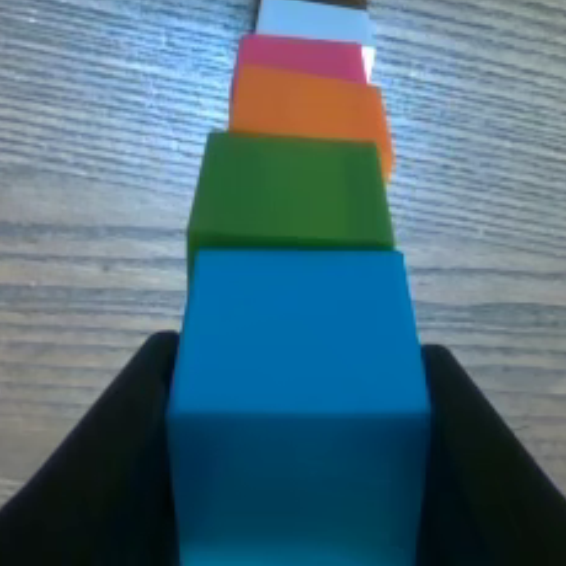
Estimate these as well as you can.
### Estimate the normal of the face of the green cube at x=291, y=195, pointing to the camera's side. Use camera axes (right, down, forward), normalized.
(0.02, -0.74, -0.67)

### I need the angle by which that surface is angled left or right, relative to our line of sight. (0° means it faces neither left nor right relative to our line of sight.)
3 degrees right

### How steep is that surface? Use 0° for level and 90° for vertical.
85 degrees

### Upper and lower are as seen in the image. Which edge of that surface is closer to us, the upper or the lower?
Lower

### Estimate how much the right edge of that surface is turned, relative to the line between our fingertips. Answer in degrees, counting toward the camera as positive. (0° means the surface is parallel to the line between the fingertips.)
-1

